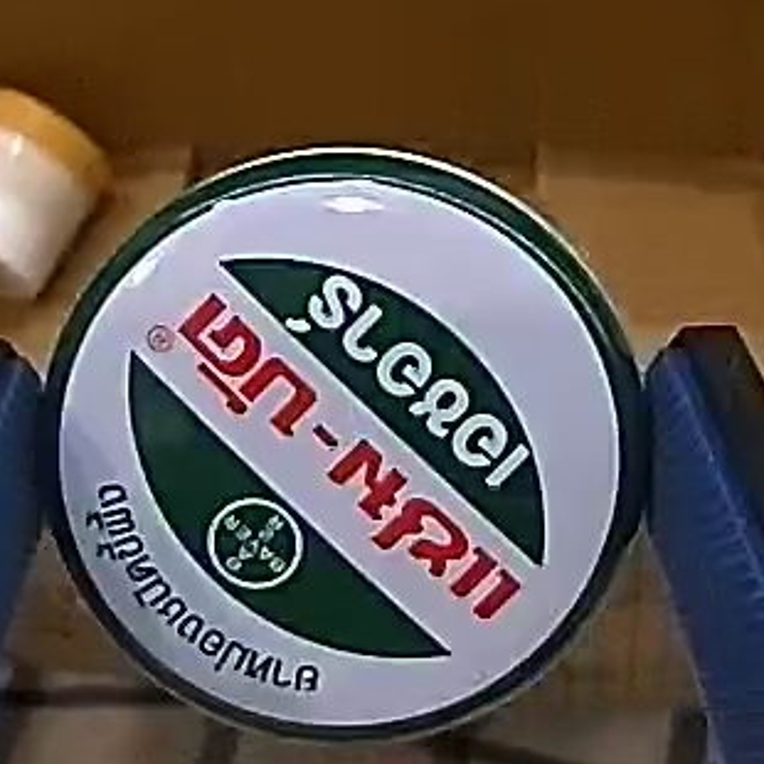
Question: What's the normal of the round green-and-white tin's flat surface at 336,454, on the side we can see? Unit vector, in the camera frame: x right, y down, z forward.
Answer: (-0.05, 0.21, -0.98)

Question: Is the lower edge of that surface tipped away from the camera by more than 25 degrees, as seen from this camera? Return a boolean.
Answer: false

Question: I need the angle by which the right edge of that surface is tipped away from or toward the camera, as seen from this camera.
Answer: toward by 5 degrees

